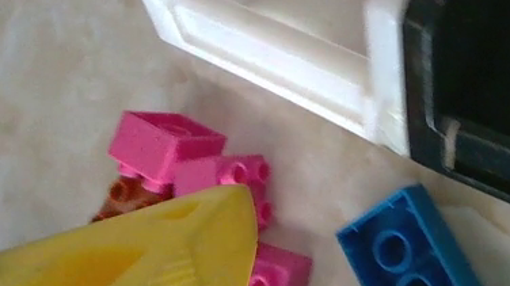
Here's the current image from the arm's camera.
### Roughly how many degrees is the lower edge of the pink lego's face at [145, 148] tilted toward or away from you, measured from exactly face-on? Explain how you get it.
Normal (right, down, forward): x=-0.57, y=-0.03, z=-0.82
Result: 3 deg toward me.

